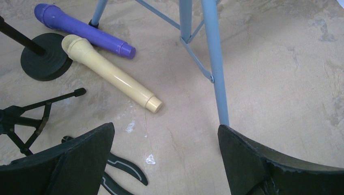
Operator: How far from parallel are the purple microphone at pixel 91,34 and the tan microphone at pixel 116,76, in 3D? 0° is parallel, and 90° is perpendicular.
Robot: 10 degrees
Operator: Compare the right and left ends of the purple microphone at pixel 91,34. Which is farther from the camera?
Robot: Left
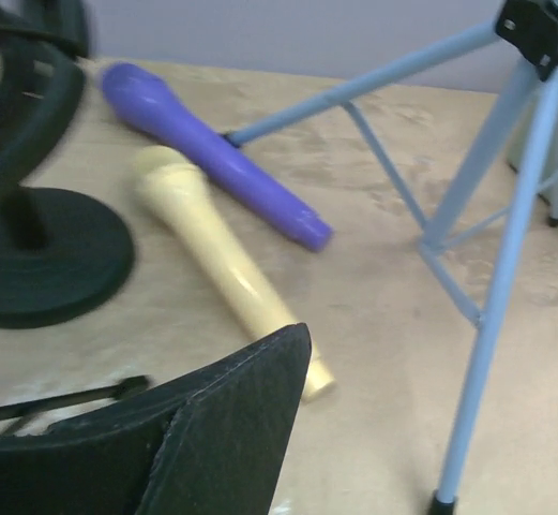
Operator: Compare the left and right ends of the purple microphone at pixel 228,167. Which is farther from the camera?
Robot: Left
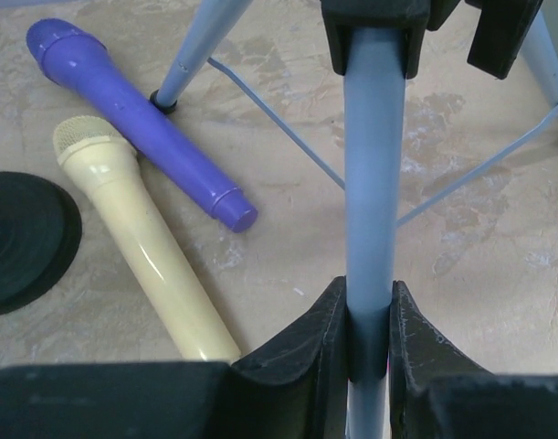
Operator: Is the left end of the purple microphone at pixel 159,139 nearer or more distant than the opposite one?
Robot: More distant
